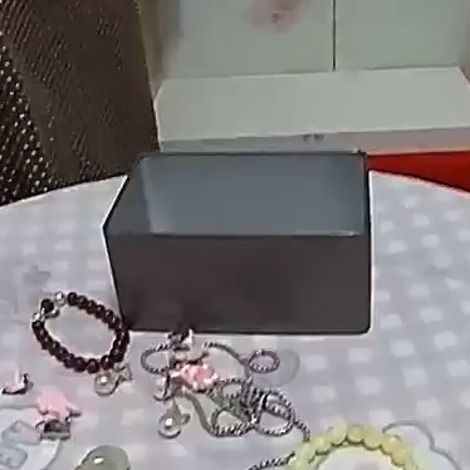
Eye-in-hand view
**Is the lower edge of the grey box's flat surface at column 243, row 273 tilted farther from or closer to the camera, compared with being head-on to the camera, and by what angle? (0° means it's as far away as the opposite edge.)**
farther by 36°

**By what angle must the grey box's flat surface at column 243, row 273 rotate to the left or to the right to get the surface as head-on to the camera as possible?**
turn it right by 9°

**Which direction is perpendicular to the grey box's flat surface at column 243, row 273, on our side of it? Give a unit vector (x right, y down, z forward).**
x=-0.13, y=0.54, z=-0.83

